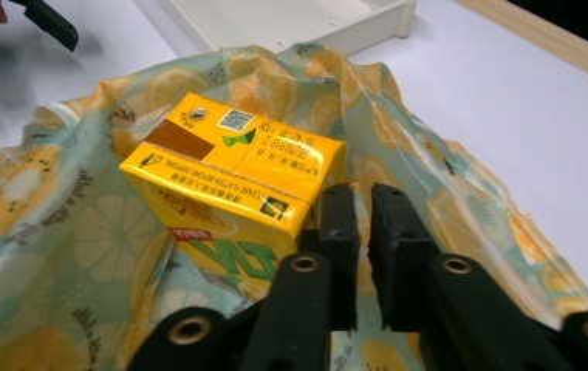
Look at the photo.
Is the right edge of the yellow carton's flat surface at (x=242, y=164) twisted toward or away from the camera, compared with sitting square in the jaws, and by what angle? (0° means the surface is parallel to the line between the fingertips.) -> 0 degrees
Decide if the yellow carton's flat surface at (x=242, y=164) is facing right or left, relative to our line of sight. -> left
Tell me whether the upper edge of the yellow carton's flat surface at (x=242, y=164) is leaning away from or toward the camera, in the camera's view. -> away
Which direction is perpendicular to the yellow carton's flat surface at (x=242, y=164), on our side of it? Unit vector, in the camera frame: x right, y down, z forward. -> [-0.07, -0.55, -0.83]
